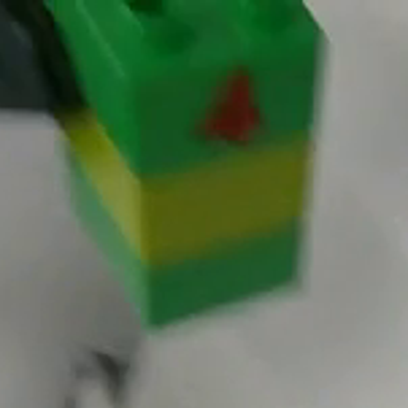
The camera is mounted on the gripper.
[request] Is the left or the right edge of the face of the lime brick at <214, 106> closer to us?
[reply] The left edge.
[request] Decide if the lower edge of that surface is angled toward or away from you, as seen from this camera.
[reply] Away from me.
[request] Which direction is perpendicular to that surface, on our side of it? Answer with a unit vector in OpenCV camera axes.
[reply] x=0.36, y=0.62, z=-0.70
